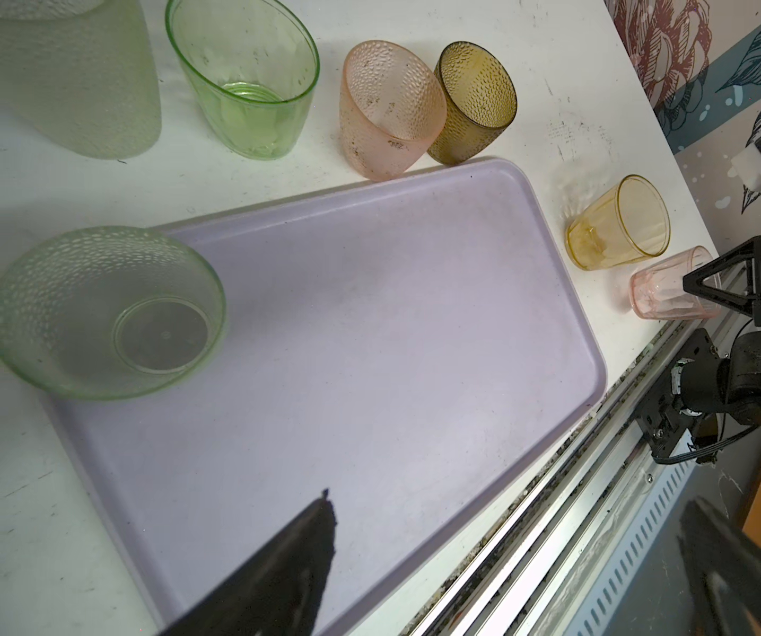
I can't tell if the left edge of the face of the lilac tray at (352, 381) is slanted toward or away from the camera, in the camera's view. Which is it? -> toward
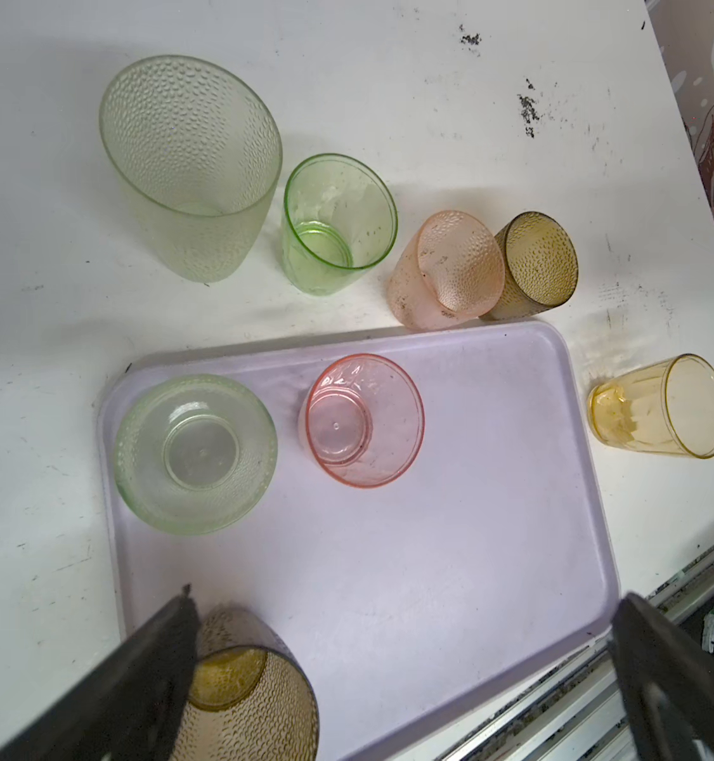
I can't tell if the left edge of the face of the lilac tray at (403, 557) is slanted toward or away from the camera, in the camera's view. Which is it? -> toward
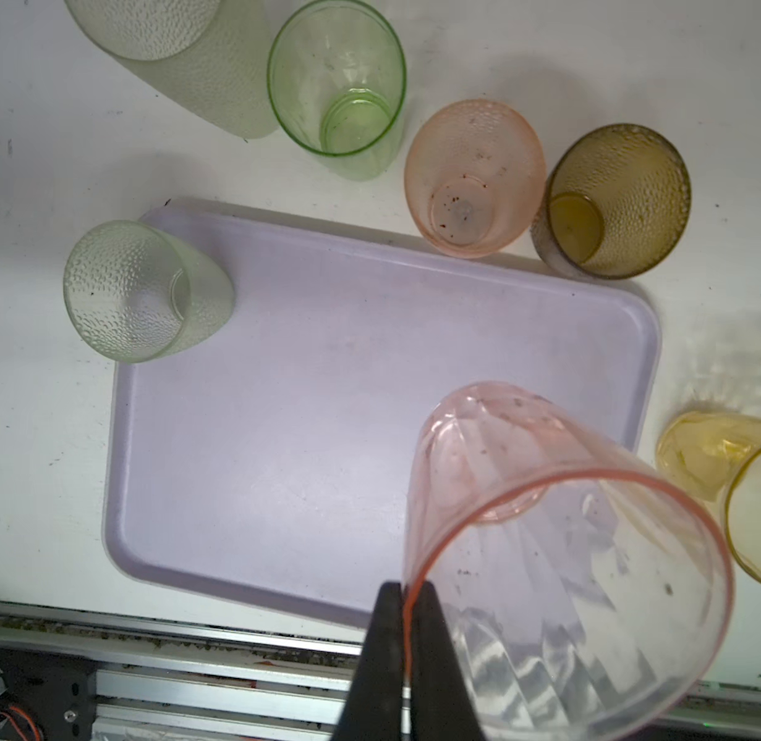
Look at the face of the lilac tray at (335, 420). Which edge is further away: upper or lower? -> lower
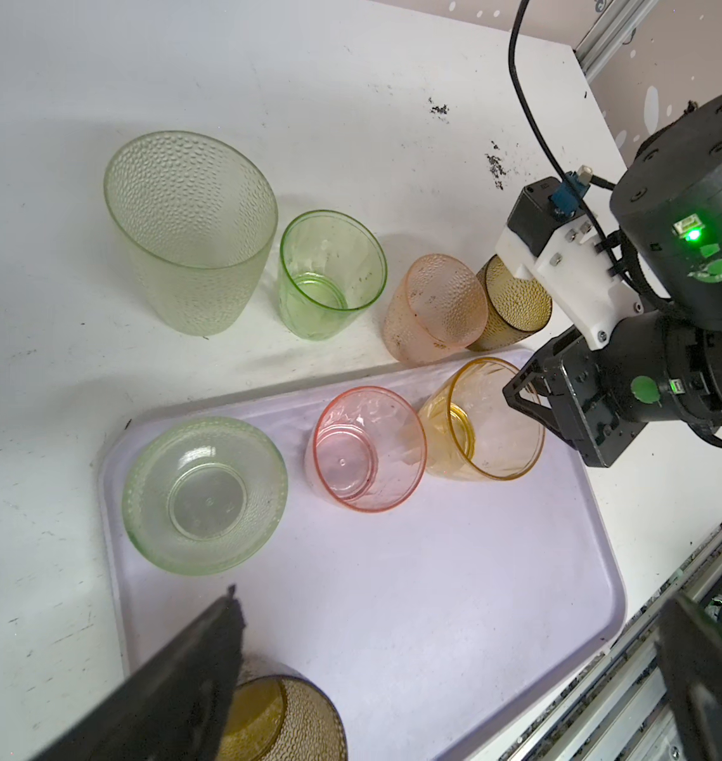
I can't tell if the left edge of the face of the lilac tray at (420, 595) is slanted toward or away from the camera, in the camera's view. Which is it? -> toward
